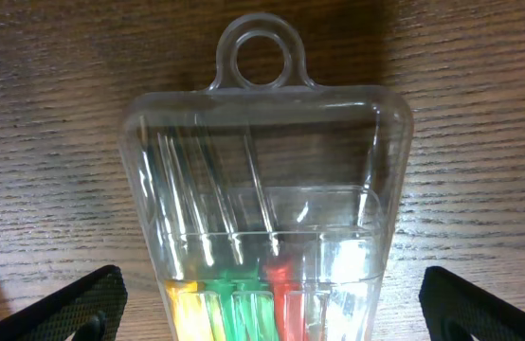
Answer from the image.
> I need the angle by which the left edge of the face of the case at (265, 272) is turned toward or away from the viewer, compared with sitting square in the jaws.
6 degrees toward
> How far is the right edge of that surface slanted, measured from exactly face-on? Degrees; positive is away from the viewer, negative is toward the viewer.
6
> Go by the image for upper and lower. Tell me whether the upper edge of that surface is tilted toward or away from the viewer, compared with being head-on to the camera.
toward
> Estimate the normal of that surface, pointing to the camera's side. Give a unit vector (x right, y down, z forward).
x=0.07, y=0.20, z=-0.98
